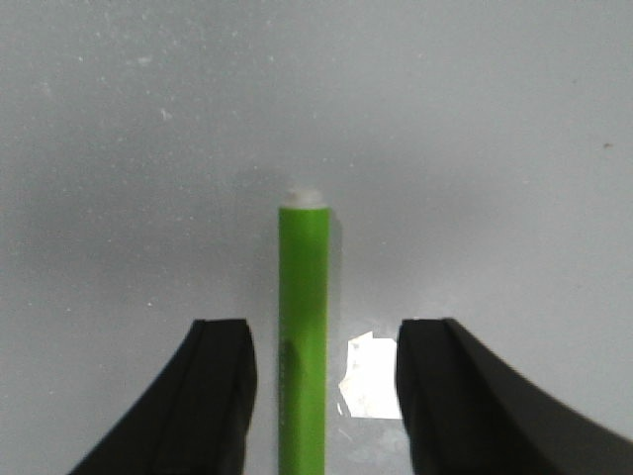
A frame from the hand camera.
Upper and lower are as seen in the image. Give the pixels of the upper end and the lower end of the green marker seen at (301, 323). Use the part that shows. (303, 189) and (299, 474)
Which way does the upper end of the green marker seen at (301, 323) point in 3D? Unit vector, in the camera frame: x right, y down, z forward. x=0.02, y=-0.99, z=-0.15
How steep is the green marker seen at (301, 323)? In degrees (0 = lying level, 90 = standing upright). 2°
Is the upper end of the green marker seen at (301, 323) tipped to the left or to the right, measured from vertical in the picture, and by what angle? right by 1°
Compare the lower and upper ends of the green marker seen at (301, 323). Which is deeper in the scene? lower
